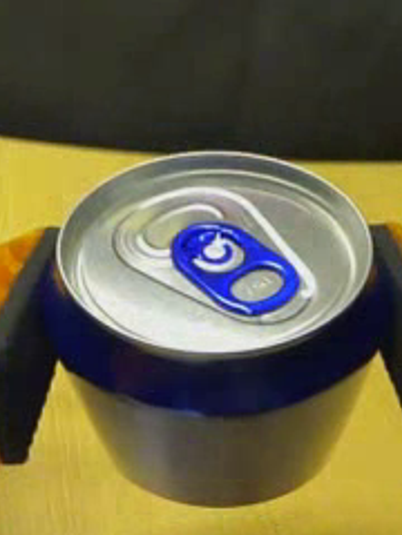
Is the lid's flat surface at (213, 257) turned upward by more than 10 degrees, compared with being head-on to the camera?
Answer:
yes
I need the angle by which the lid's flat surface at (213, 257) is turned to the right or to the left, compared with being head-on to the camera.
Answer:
2 degrees right
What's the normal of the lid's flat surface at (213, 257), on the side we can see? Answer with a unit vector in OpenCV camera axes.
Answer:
(0.02, -0.39, -0.92)
